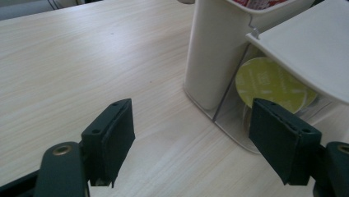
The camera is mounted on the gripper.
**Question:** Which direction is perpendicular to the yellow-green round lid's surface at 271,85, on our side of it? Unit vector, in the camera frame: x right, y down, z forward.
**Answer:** (-0.70, 0.52, -0.49)

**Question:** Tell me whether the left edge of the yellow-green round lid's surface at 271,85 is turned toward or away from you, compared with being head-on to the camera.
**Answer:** Away

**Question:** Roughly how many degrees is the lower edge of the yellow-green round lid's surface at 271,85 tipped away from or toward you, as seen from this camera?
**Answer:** 31° away

